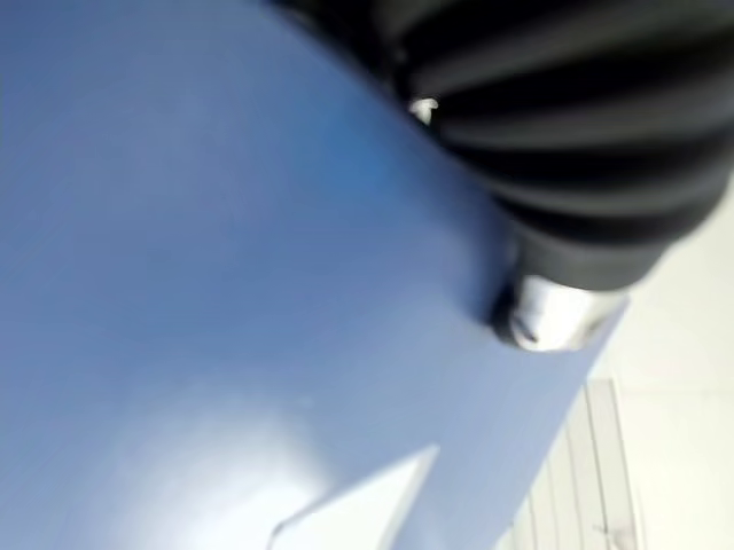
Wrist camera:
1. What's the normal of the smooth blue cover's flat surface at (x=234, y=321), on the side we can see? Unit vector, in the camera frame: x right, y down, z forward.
x=0.54, y=0.22, z=-0.81
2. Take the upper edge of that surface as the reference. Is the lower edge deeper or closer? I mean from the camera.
Deeper.
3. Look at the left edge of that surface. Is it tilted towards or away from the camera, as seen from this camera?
Towards.
